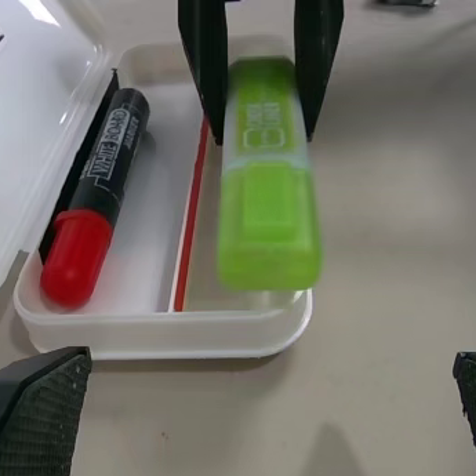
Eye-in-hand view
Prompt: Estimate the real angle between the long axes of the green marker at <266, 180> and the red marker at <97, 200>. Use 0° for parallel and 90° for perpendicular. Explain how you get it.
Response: Ends: upper <262, 59>; lower <270, 290>
Axis, lower to upper (right, down, forward): x=0.02, y=-0.65, z=0.76
Other ends: upper <137, 91>; lower <58, 304>
Other axis, lower to upper: x=0.07, y=-0.66, z=0.75
Result: 3 degrees

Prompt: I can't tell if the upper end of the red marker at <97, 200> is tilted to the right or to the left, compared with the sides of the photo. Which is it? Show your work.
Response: Ends: upper <137, 91>; lower <58, 304>
Result: to the right

